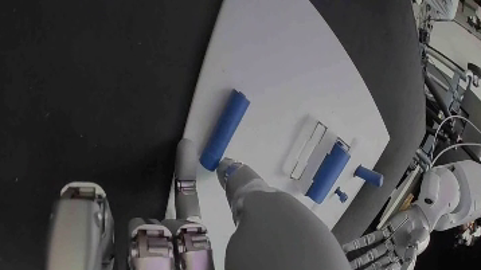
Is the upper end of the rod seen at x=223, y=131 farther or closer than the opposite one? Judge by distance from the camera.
closer

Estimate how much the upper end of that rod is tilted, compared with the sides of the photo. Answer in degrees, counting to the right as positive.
28

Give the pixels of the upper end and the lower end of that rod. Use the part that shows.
x=243, y=94 and x=204, y=167

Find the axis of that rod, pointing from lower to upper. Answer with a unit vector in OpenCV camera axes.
(0.56, -0.79, -0.26)

